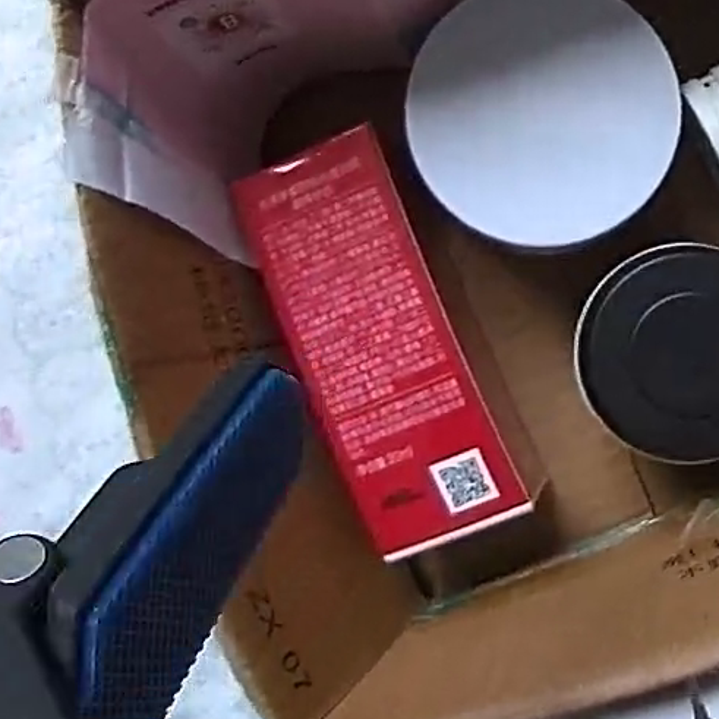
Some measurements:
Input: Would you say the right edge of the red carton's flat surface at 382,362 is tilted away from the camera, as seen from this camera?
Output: No.
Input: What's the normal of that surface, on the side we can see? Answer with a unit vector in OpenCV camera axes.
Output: [-0.28, 0.04, -0.96]
